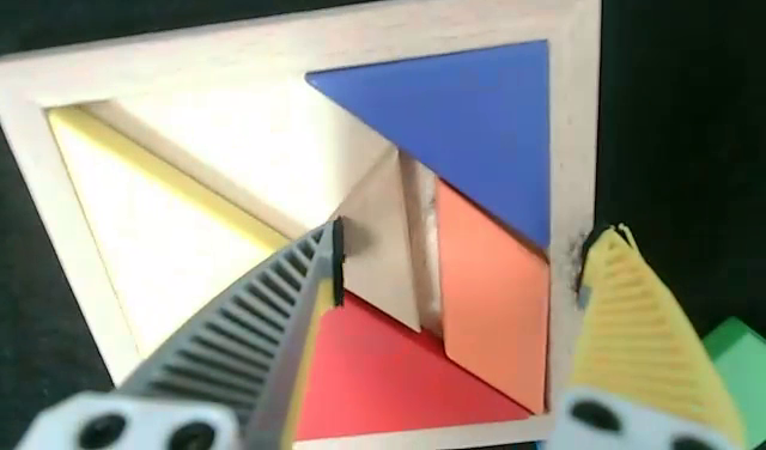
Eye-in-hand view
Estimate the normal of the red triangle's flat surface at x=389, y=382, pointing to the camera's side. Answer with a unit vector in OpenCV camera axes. (0.02, 0.51, -0.86)
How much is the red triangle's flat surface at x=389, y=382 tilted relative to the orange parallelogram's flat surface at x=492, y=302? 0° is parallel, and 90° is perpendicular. 1°
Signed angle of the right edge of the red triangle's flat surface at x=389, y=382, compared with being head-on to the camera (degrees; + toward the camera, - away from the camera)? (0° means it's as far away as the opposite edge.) -2
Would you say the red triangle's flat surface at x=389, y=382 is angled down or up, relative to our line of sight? down
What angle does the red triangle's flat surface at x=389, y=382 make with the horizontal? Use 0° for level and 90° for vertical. 1°
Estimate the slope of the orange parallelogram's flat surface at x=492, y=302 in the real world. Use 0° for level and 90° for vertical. 1°
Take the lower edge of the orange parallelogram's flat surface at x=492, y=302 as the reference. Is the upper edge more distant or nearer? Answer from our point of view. nearer
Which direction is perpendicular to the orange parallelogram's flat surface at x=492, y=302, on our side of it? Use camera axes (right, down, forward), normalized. (0.04, 0.50, -0.86)
